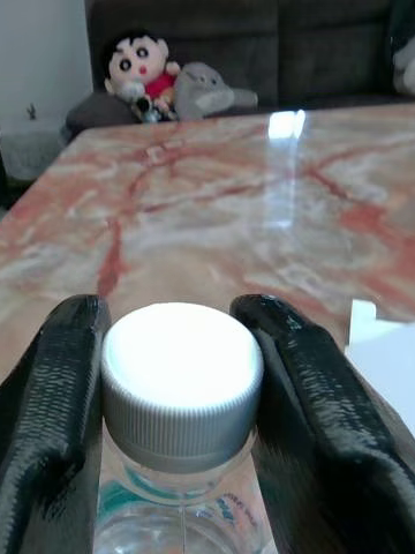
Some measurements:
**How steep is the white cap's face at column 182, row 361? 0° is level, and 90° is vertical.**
3 degrees

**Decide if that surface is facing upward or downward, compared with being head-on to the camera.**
upward

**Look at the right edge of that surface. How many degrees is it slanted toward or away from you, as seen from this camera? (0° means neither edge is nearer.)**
0 degrees

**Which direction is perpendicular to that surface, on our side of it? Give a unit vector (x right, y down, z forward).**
(0.02, -0.85, -0.53)

